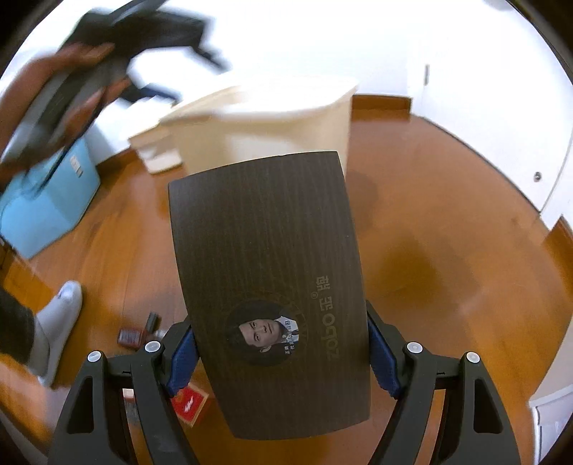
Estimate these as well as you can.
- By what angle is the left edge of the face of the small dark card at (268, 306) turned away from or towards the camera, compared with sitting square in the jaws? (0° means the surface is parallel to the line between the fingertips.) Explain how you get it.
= Normal (right, down, forward): x=0.08, y=-0.10, z=-0.99
Line between the fingertips: x=1.00, y=0.00, z=0.01
Result: 4° towards
